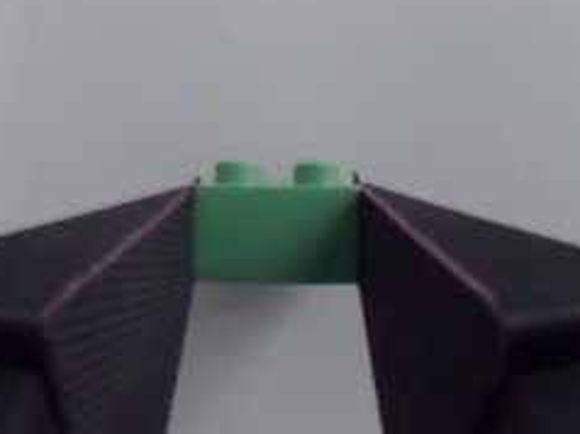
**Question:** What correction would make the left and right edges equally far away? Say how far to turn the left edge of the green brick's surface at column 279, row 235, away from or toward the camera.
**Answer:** turn it 1 deg toward the camera

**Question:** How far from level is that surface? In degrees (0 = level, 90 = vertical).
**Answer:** 7 deg

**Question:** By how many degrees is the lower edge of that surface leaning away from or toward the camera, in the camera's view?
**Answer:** 15 deg away

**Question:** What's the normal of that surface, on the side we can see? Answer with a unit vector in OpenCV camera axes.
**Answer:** (0.00, 0.22, -0.98)

